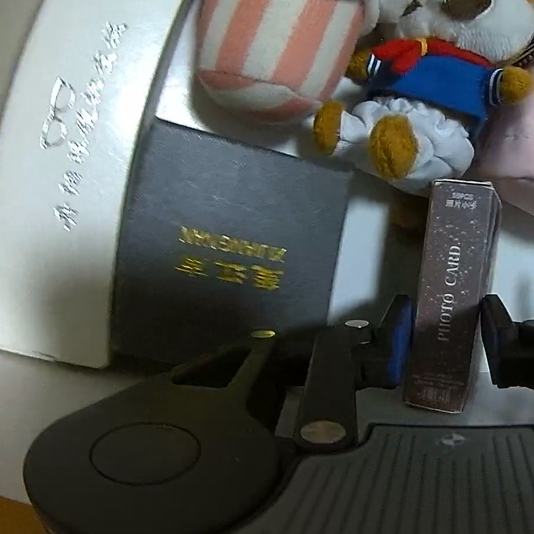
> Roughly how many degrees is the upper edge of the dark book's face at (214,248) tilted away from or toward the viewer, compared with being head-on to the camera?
4 degrees toward the viewer.
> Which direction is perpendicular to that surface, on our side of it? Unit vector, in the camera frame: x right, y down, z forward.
x=0.17, y=0.11, z=-0.98
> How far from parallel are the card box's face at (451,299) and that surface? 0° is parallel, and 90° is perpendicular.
37 degrees.
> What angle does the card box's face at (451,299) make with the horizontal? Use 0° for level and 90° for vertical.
36 degrees.
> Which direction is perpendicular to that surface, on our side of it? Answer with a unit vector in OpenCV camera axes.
x=-0.45, y=-0.01, z=-0.89
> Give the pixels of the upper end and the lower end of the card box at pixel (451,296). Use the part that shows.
(465,179) and (437,412)
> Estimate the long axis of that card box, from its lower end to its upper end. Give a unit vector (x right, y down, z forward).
x=0.14, y=-0.99, z=-0.05
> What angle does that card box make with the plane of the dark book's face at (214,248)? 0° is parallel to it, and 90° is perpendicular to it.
2 degrees.
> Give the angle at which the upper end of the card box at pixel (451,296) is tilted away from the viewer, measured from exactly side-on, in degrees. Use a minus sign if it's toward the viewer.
-4
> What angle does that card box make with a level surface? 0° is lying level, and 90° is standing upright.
3 degrees.
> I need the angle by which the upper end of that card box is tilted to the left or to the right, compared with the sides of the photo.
7 degrees to the right.
